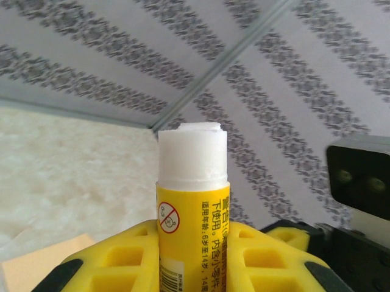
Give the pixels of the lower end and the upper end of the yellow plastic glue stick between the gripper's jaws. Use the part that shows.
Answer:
(192,291) and (192,123)
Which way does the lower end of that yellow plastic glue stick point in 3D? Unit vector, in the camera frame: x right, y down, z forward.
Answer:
(0.00, 1.00, 0.03)
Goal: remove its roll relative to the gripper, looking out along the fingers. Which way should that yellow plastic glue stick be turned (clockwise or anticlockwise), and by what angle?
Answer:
0 degrees
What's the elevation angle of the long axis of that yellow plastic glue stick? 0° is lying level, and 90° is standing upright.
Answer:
37 degrees
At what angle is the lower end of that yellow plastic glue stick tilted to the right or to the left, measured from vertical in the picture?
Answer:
0 degrees
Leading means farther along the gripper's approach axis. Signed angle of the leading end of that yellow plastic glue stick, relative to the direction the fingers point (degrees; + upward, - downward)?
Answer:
66
